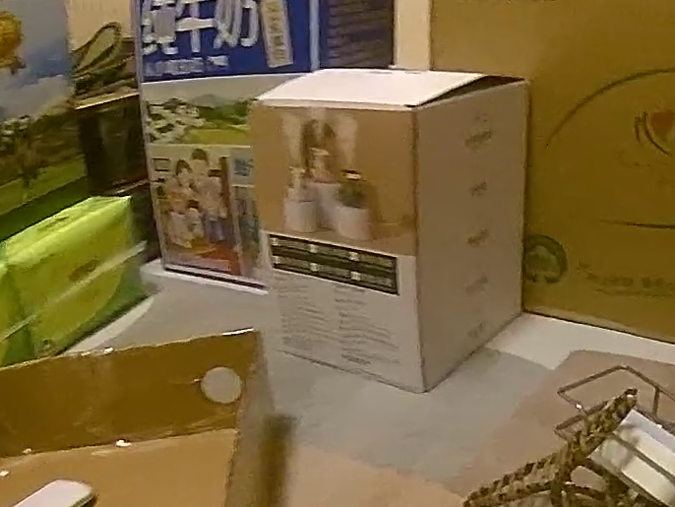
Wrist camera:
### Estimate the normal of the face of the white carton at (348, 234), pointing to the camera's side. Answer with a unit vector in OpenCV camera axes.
(-0.63, 0.33, -0.70)

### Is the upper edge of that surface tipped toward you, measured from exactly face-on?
Yes

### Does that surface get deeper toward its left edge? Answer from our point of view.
Yes

